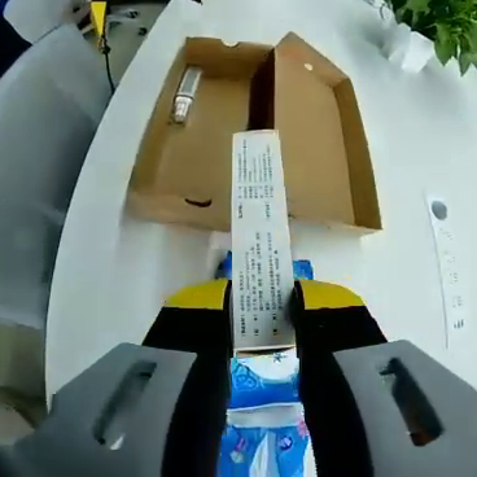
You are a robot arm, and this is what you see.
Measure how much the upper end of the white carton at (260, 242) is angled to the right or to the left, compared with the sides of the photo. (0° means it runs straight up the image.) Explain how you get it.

Ends: upper (257, 131); lower (264, 351)
Result: 2° left.

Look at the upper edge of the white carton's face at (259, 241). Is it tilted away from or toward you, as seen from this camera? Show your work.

Normal (right, down, forward): x=-0.06, y=-0.33, z=-0.94
Result: Away.

